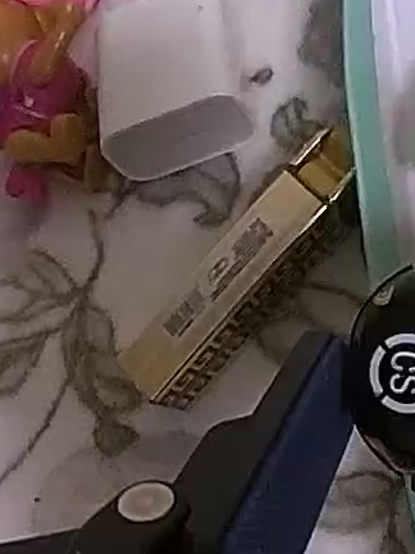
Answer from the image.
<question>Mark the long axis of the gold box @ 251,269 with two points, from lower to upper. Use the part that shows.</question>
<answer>146,402 and 361,139</answer>
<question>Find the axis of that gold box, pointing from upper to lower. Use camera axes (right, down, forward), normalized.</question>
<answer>(-0.64, 0.76, 0.09)</answer>
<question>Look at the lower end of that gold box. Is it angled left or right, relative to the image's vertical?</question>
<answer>Left.</answer>
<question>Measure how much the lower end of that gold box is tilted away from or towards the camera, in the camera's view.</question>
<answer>Away from the camera by 3°.</answer>
